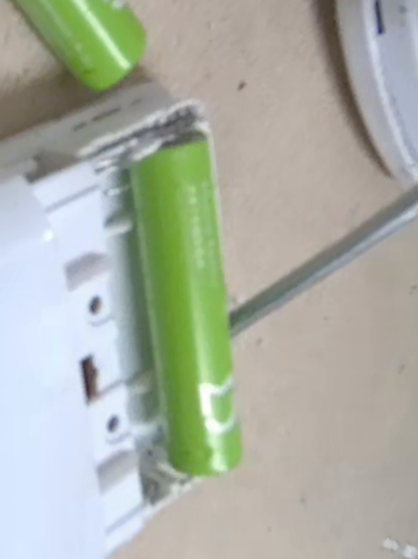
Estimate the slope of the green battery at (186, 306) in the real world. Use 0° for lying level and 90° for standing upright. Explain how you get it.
Ends: upper (165, 139); lower (208, 477)
Axis, lower to upper (right, down, forward): [-0.12, -0.95, -0.30]
Up: [0.76, 0.17, -0.63]
Result: 3 degrees
